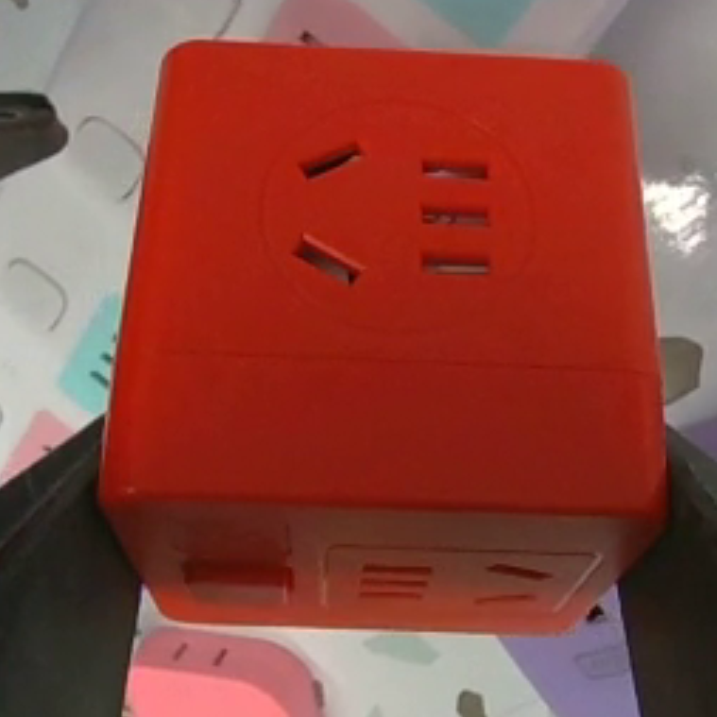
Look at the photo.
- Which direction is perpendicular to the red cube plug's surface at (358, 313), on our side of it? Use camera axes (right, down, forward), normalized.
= (0.03, -0.39, -0.92)
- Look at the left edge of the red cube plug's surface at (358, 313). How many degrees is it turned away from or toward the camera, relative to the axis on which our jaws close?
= 3° toward the camera.
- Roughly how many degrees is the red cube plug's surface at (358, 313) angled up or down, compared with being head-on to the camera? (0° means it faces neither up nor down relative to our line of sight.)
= 26° up.
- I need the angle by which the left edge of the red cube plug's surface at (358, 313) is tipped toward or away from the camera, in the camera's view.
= 2° toward the camera.
